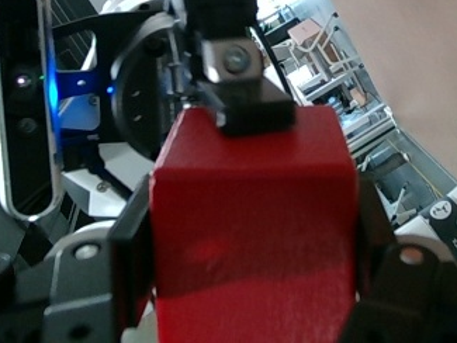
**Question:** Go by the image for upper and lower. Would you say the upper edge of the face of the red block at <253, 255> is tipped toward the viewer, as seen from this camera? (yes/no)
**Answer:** yes

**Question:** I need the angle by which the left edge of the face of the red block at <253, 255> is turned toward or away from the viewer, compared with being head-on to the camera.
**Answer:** away from the viewer by 3 degrees

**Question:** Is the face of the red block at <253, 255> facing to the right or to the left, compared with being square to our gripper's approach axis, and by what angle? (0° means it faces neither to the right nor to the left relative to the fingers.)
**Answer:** to the right by 1 degree

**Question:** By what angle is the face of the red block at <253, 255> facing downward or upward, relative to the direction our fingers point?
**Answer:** 0 degrees

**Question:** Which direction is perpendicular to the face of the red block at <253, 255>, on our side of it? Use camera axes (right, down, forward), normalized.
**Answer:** [-0.09, 0.40, -0.91]

